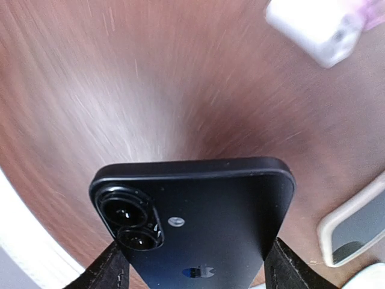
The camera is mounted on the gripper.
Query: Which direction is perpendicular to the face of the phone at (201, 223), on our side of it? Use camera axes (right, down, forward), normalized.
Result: [0.02, 0.49, -0.87]
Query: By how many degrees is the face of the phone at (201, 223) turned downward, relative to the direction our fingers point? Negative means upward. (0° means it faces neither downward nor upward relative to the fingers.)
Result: 6
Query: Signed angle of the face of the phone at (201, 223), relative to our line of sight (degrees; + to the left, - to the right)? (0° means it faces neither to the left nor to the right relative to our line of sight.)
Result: -5
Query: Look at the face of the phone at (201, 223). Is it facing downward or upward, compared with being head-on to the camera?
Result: downward
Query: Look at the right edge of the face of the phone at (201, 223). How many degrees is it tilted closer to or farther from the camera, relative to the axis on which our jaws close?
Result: farther from the camera by 2 degrees
